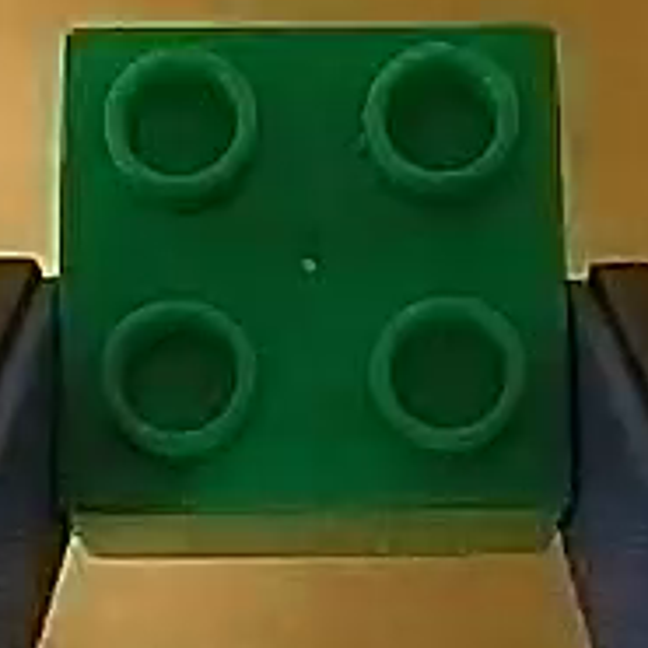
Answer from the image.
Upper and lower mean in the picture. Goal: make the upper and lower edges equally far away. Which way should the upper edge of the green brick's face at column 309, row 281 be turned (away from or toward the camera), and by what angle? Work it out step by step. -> Normal (right, down, forward): x=0.02, y=-0.23, z=-0.97
Result: Turn it toward the camera by 14 degrees.
